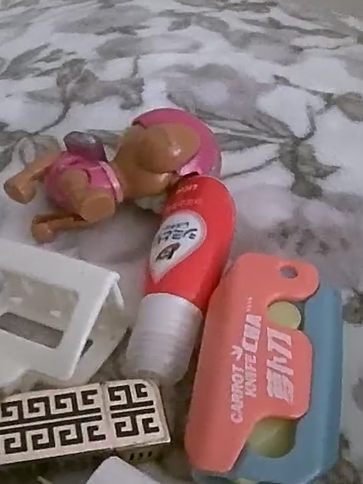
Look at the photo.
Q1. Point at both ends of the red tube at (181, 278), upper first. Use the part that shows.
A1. (211, 177) and (150, 379)

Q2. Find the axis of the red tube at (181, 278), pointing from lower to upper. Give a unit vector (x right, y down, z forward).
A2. x=0.25, y=-0.79, z=0.56

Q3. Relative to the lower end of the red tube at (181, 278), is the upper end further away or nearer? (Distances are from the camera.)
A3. further away

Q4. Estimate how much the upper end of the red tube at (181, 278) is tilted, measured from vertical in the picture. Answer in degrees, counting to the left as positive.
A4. -17

